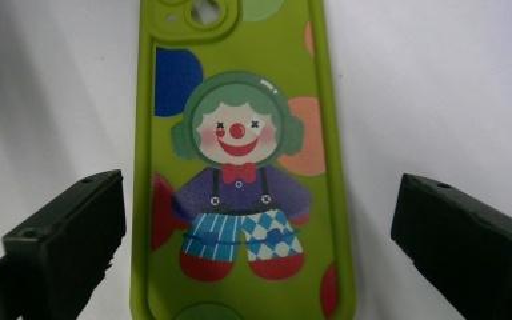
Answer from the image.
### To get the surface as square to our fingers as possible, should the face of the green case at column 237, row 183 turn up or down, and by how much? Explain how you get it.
Normal (right, down, forward): x=0.04, y=-0.21, z=-0.98
Fingers: x=-0.09, y=-0.31, z=0.95
Result: Turn it 30° down.

